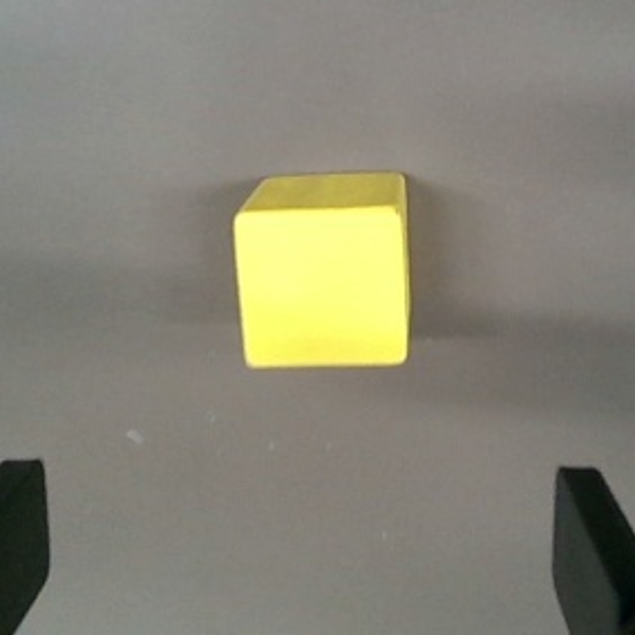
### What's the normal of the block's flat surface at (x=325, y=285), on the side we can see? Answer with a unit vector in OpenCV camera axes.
(-0.09, 0.36, -0.93)

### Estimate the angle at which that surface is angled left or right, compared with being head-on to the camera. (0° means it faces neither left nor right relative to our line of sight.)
Left by 5°

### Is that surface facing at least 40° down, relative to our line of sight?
Nope

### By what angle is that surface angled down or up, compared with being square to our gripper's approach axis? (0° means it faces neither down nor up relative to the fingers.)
Down by 5°

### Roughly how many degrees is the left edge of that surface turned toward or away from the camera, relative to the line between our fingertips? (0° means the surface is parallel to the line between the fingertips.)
Away from the camera by 3°

